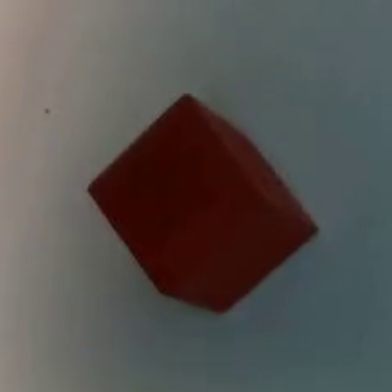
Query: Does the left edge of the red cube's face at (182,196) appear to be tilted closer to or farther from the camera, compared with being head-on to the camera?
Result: Farther
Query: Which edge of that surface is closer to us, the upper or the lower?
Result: Lower
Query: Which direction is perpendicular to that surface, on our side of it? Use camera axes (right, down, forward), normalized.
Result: (-0.44, -0.24, -0.87)
